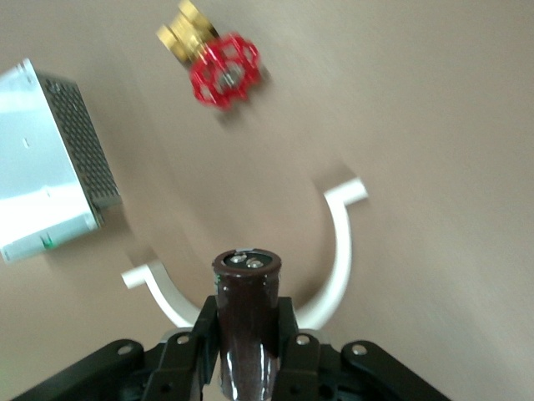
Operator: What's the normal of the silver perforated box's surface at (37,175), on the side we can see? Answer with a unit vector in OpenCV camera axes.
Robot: (-0.22, 0.11, -0.97)
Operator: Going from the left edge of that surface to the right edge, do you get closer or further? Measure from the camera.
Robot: closer
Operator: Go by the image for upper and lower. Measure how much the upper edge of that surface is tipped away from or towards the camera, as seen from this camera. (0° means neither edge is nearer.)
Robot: 5° towards
